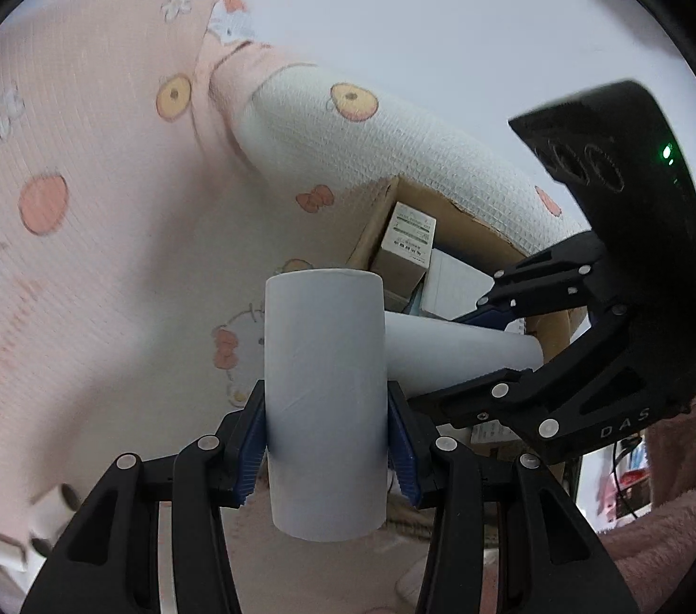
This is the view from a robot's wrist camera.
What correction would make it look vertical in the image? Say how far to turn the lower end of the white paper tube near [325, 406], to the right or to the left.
turn it 2 deg to the left
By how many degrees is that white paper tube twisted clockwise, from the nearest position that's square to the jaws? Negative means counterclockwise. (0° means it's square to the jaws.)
-2
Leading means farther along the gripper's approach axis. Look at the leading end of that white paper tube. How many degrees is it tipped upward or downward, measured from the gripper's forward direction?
65 deg upward
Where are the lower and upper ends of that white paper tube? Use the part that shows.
[330, 541] and [321, 269]
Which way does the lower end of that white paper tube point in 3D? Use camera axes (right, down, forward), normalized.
(0.04, 0.98, -0.20)
